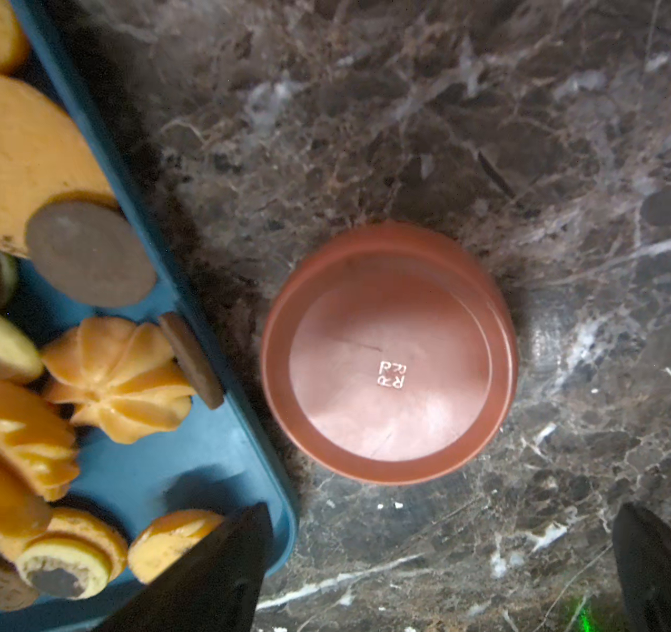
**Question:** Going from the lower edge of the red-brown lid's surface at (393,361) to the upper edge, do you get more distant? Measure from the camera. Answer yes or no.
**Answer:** no

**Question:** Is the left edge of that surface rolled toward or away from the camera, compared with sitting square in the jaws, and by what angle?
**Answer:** toward by 2°

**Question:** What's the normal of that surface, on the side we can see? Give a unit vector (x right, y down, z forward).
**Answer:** (-0.23, 0.38, -0.90)

